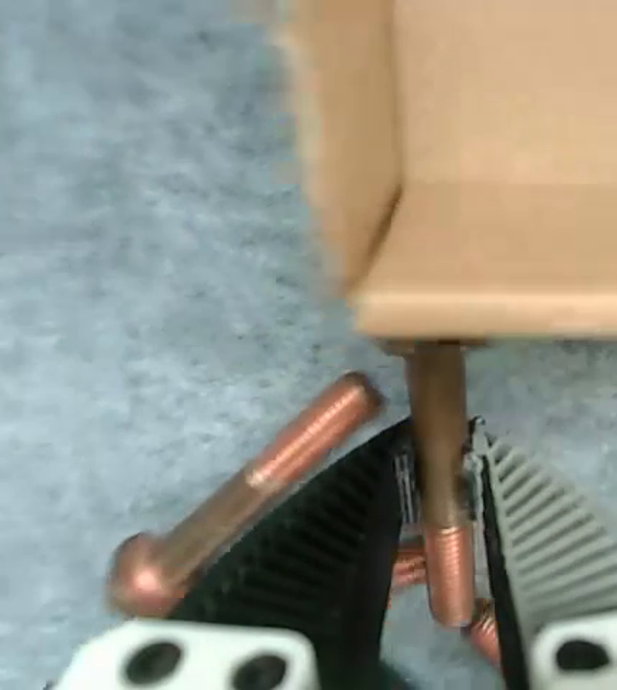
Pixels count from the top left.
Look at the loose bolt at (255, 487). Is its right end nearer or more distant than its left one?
nearer
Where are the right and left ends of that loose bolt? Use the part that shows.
(374, 385) and (114, 609)
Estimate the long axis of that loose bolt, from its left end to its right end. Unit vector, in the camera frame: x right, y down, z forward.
x=0.69, y=-0.64, z=-0.35
